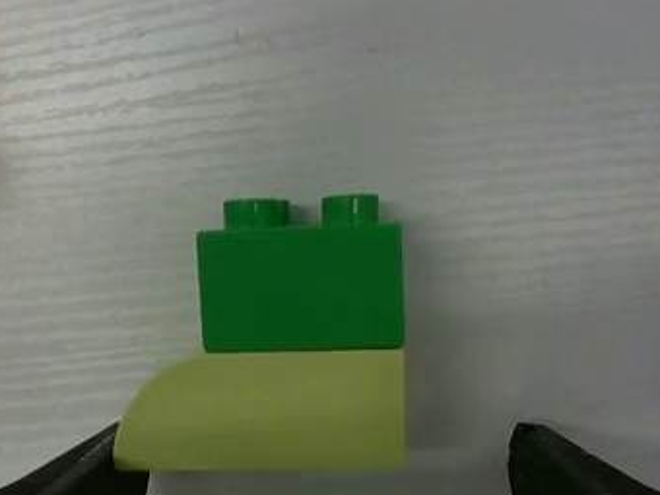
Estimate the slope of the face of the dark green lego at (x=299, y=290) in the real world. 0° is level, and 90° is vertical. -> 1 degree
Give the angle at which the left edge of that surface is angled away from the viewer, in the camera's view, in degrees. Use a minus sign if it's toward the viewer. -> 6
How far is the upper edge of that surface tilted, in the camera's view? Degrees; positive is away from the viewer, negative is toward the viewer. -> -5
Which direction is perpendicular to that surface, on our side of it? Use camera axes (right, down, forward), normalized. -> [-0.06, 0.03, -1.00]
